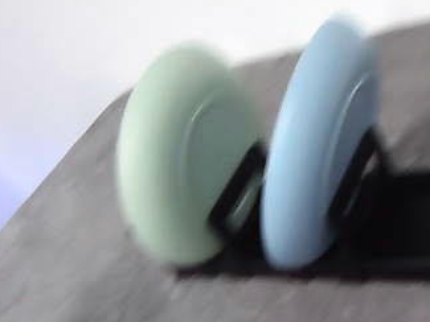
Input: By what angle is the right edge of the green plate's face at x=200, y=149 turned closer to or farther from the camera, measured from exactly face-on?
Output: Farther from the camera by 50°.
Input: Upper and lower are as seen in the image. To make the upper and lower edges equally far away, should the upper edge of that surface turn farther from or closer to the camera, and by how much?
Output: Turn it farther from the camera by 9°.
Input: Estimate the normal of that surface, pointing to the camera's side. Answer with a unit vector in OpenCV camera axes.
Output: x=0.78, y=0.11, z=-0.62
